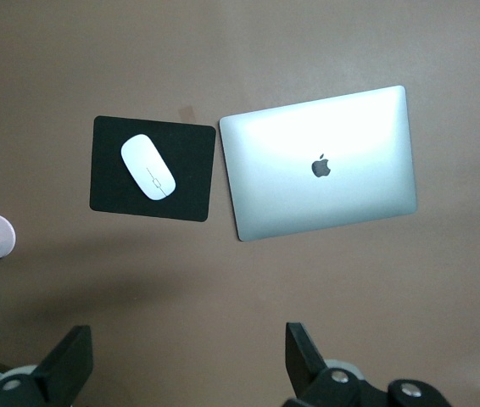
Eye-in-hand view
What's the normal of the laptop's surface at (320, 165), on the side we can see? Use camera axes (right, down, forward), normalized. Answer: [0.05, 0.12, -0.99]
